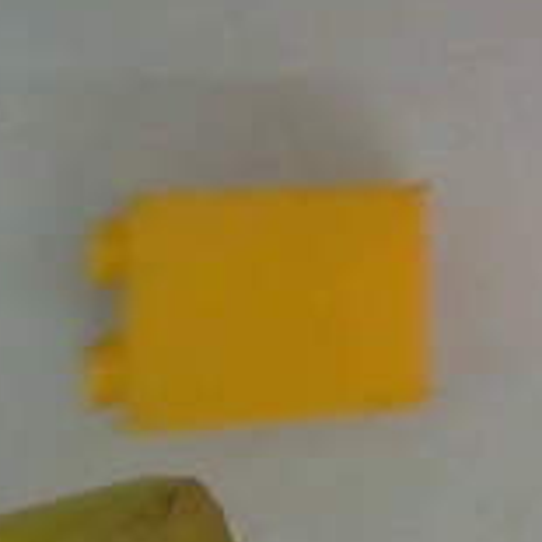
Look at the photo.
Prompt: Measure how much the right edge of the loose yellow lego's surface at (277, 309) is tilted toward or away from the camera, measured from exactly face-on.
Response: 0 degrees

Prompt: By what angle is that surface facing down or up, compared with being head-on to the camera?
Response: Down by 2 degrees

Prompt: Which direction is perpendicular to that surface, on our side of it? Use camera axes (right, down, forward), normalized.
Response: x=-0.01, y=0.01, z=-1.00

